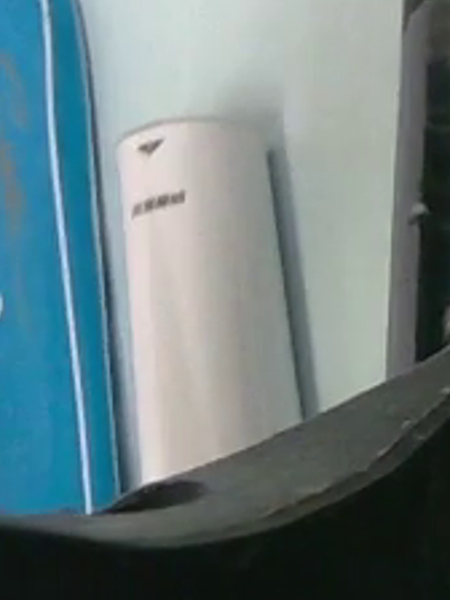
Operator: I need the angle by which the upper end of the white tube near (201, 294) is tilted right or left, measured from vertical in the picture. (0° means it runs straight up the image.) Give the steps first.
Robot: Ends: upper (184, 121); lower (219, 468)
Result: Left by 6°.
